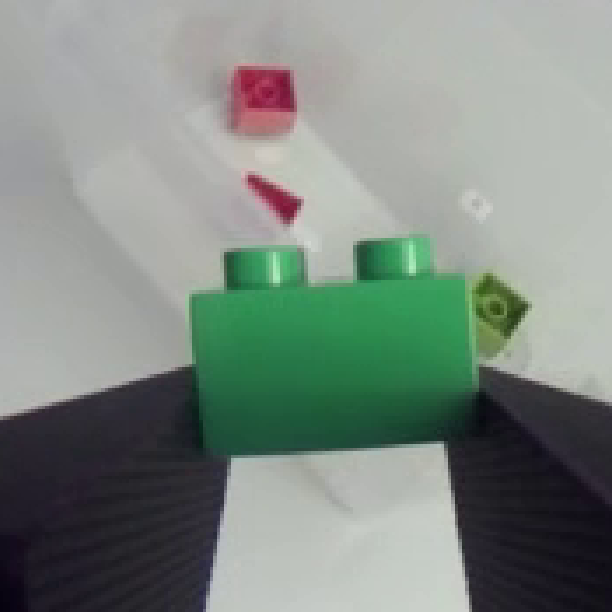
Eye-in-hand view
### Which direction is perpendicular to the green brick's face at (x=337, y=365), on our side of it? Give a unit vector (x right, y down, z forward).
(-0.01, 0.09, -1.00)

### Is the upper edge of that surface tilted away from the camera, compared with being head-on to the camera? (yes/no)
No

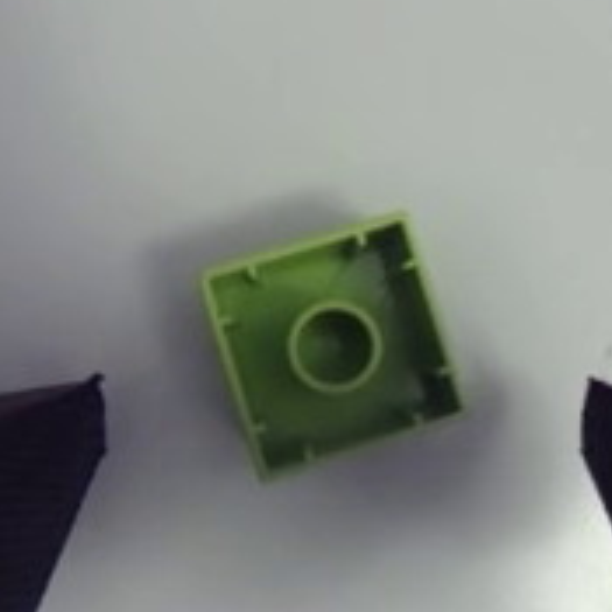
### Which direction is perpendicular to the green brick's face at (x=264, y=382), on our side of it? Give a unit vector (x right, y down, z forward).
(0.04, -0.10, -0.99)

